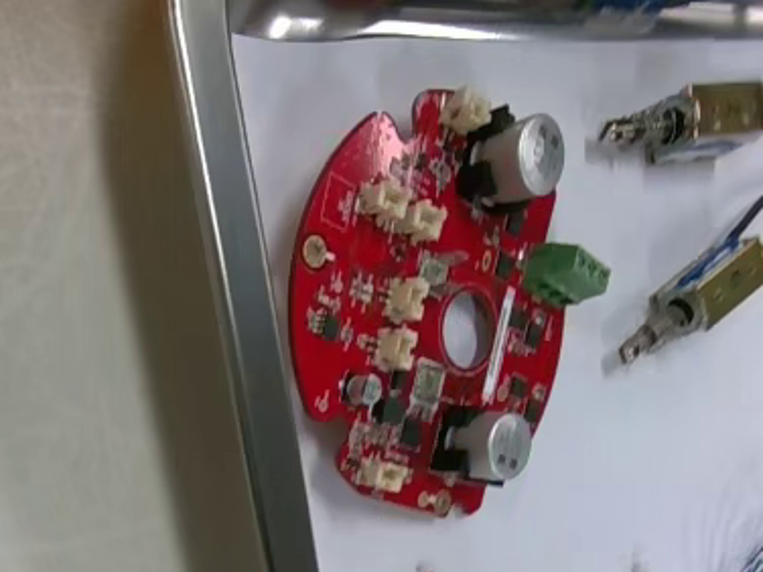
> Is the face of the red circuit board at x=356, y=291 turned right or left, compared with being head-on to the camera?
right
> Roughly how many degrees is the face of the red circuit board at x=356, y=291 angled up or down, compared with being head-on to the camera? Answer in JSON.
{"direction": "up", "degrees": 8}
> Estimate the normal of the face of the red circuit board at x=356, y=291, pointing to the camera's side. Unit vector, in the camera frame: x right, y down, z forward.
[0.57, -0.12, -0.81]
